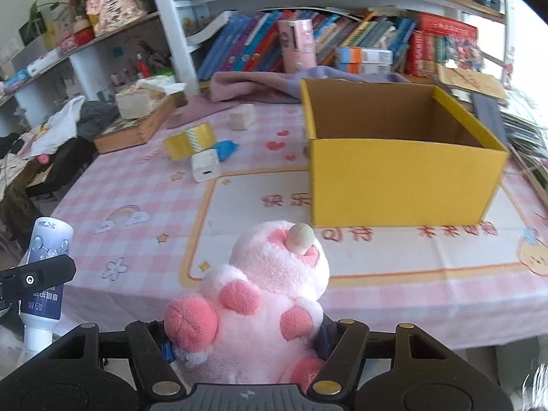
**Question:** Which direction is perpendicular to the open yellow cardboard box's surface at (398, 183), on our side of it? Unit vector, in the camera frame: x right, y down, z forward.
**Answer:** (-0.03, 0.68, -0.73)

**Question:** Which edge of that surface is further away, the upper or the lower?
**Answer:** lower

